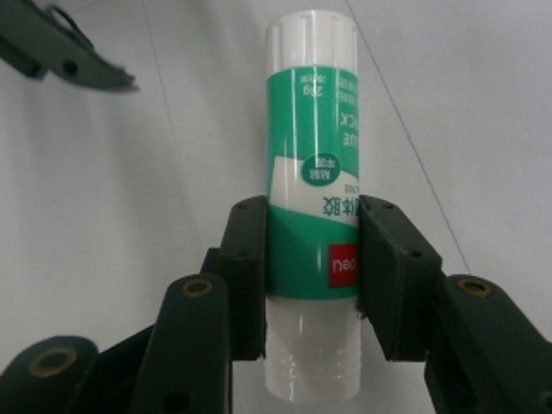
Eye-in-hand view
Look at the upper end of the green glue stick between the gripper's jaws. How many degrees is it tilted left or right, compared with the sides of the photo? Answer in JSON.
{"direction": "right", "degrees": 1}

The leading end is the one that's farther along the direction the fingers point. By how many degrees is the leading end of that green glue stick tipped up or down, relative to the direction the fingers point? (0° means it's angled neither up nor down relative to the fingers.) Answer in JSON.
{"direction": "up", "degrees": 73}

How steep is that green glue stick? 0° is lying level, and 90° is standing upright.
14 degrees

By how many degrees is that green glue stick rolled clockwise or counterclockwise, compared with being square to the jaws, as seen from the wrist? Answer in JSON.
{"direction": "clockwise", "degrees": 1}

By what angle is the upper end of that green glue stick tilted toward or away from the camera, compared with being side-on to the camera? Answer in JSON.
{"direction": "none", "degrees": 0}

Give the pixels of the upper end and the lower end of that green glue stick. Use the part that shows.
316,10 and 311,403

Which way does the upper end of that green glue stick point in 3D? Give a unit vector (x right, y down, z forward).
(0.01, -1.00, -0.01)

